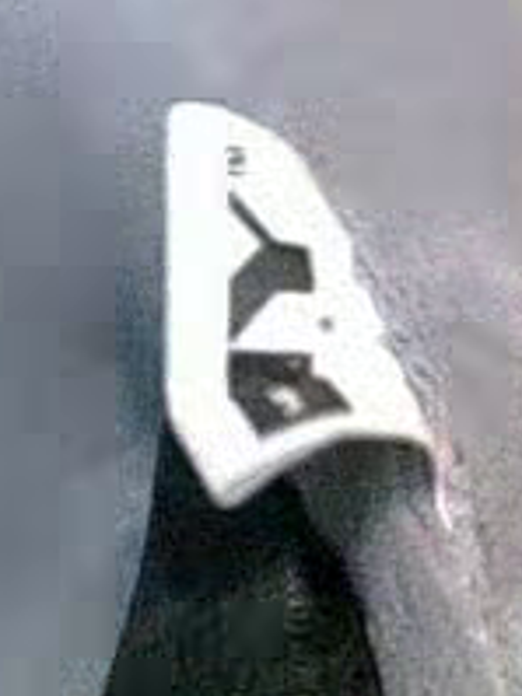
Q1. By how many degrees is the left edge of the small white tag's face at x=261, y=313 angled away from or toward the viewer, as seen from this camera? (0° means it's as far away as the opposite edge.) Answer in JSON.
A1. {"direction": "toward", "degrees": 3}

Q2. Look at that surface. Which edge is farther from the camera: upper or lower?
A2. Upper

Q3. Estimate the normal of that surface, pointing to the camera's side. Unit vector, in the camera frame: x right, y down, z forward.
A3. x=0.04, y=-0.69, z=-0.72

